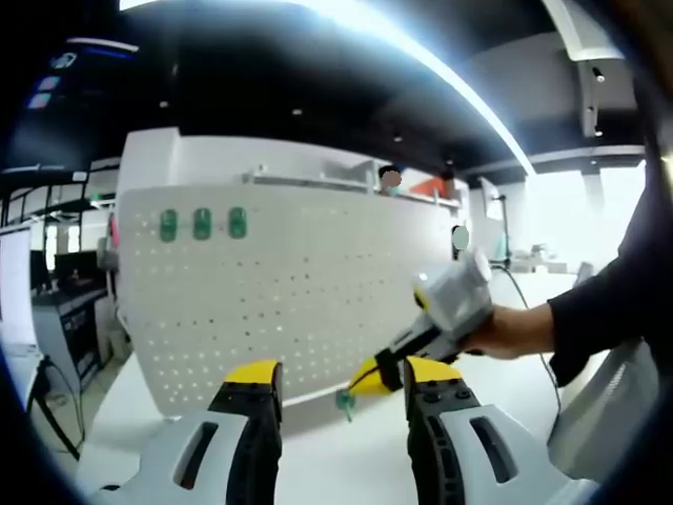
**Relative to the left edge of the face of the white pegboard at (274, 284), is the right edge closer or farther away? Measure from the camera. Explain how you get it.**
Normal (right, down, forward): (0.51, 0.01, -0.86)
Result: farther away

